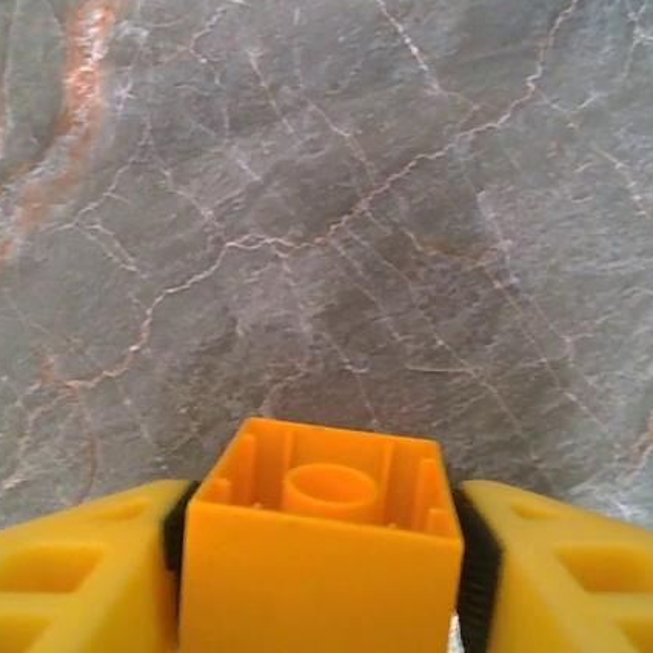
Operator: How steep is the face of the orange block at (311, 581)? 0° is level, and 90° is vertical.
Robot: 1 deg
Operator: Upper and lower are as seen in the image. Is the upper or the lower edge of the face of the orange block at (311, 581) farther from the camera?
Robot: The lower edge
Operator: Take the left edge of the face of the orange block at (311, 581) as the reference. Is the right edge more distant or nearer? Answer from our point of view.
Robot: Nearer
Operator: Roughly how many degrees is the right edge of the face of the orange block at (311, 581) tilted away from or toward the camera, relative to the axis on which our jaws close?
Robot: Toward the camera by 6 deg
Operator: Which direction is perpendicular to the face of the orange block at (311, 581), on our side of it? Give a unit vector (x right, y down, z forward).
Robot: [-0.11, 0.18, -0.98]
